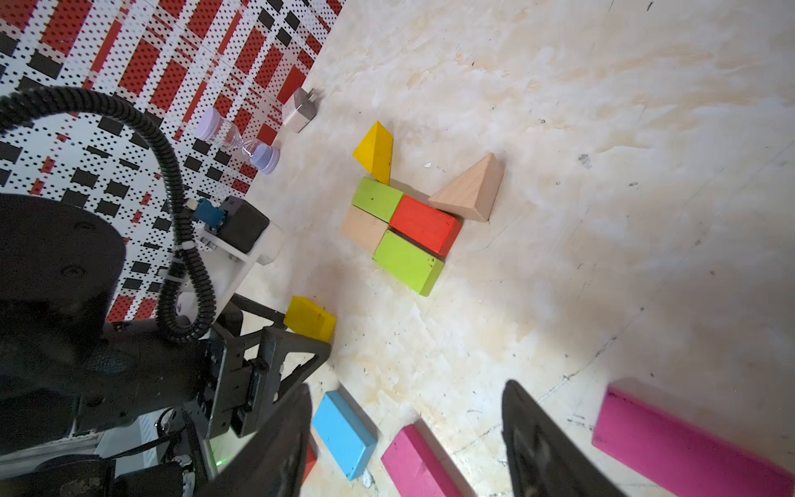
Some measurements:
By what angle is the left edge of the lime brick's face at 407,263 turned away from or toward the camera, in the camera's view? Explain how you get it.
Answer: Normal (right, down, forward): (-0.56, -0.27, -0.79)
Result: 33° away.
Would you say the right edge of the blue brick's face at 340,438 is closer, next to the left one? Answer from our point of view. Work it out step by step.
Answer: Normal (right, down, forward): (-0.55, -0.26, -0.79)
Result: Yes.
